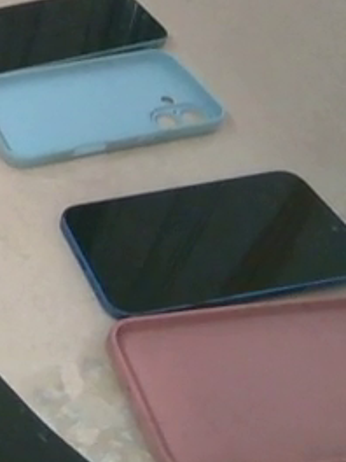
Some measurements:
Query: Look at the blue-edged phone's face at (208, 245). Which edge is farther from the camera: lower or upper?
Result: Upper.
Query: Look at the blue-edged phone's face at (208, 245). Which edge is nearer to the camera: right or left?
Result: Left.
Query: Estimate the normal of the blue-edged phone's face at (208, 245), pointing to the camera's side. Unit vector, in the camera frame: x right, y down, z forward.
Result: x=0.32, y=-0.59, z=-0.74
